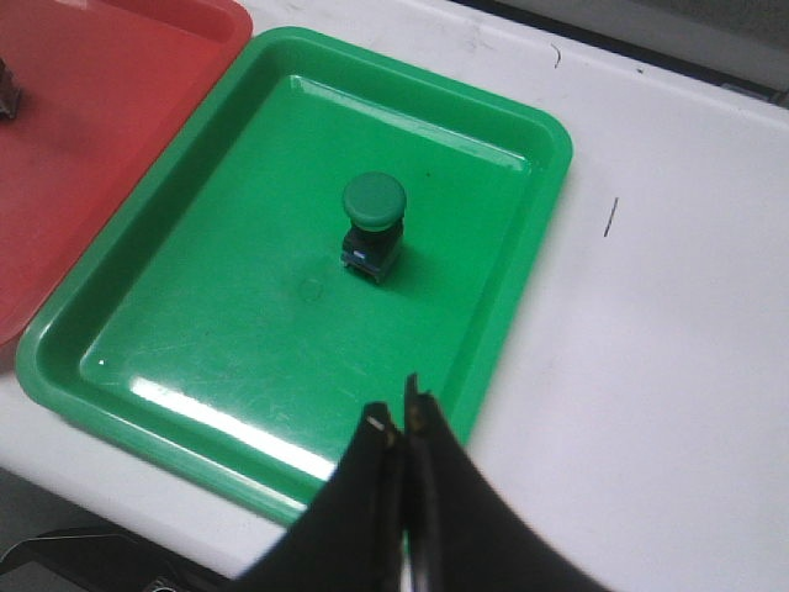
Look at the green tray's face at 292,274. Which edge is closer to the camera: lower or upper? the lower edge
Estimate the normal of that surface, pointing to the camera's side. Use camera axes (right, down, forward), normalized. (0.07, -0.44, -0.89)
